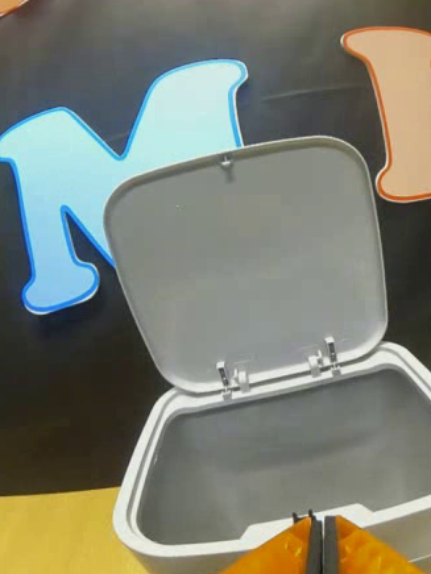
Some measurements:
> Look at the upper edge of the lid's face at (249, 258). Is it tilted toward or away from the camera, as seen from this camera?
toward
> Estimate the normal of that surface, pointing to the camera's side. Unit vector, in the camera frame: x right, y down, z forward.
x=-0.03, y=0.32, z=-0.95
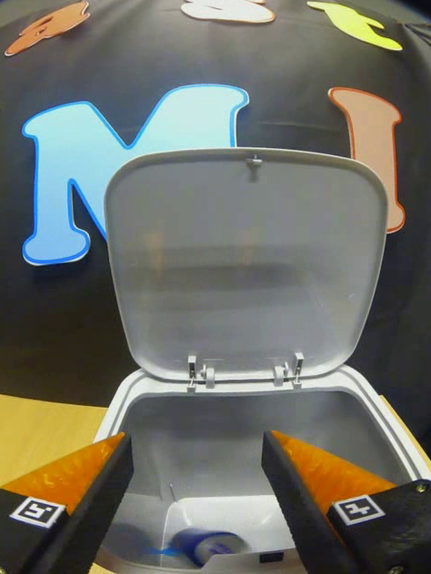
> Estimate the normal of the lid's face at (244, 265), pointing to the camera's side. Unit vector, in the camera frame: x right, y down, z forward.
x=0.03, y=0.41, z=-0.91
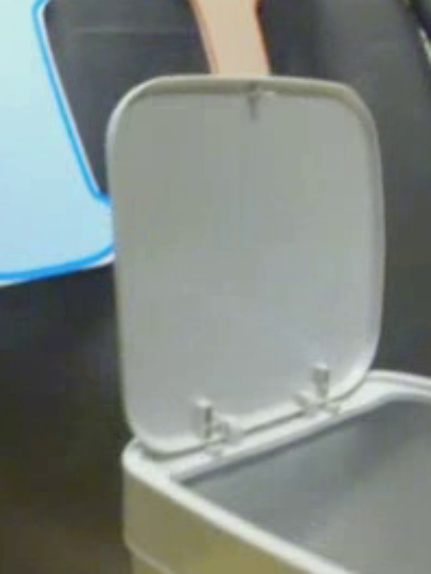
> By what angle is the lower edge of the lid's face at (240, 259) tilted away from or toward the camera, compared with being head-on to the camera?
away by 5°
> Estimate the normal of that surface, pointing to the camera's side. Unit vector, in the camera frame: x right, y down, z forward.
x=0.59, y=0.11, z=-0.80
